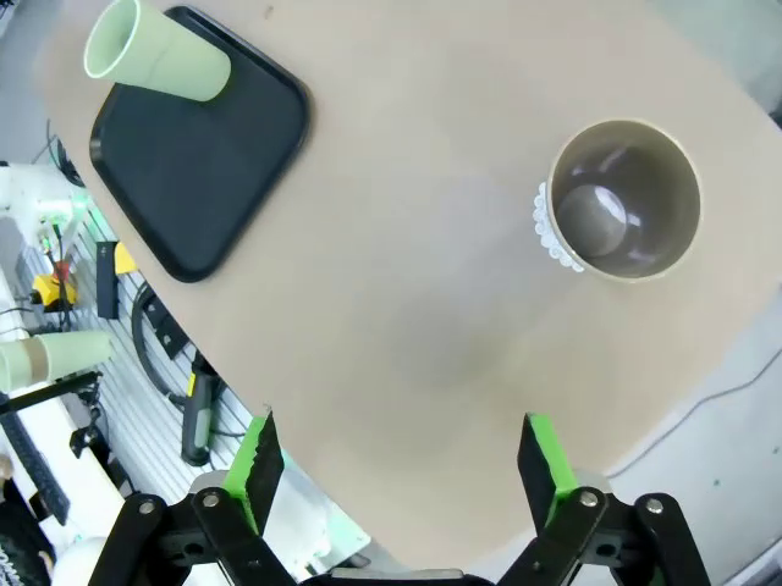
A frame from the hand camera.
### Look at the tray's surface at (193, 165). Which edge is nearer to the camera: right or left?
the right edge

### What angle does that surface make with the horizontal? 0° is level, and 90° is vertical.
1°

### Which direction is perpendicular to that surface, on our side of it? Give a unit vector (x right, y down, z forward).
x=-0.32, y=0.09, z=-0.94

